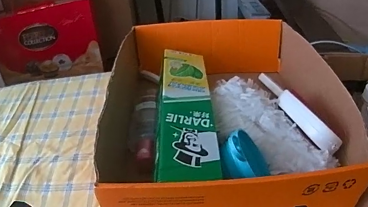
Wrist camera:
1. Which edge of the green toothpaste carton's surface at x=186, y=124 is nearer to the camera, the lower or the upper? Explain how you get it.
Normal (right, down, forward): (0.20, -0.79, -0.58)
Result: the lower edge
